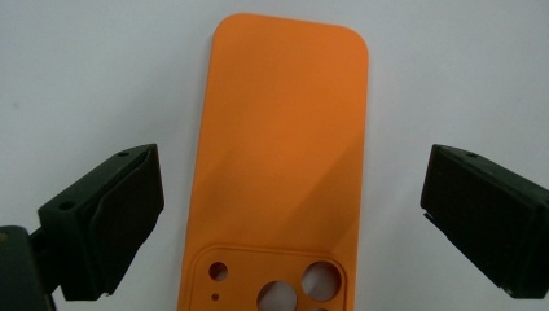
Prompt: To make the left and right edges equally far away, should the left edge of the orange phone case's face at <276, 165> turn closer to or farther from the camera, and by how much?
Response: turn it farther from the camera by 5 deg

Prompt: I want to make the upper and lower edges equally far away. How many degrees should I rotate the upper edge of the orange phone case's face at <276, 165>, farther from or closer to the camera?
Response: turn it closer to the camera by 6 deg

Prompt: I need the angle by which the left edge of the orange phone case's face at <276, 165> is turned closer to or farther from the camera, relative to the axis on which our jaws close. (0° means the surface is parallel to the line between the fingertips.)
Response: closer by 5 deg

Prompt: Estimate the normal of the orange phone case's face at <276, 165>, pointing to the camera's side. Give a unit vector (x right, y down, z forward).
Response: x=0.08, y=-0.13, z=-0.99

